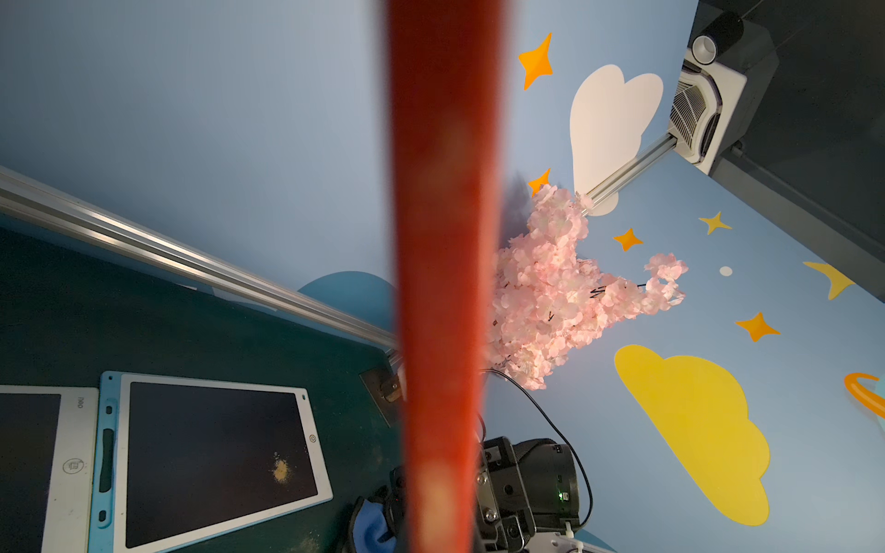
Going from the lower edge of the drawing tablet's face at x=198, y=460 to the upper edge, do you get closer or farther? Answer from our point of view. farther
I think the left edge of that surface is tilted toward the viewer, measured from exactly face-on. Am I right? yep
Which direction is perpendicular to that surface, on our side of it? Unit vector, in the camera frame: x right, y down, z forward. x=0.79, y=-0.58, z=-0.19
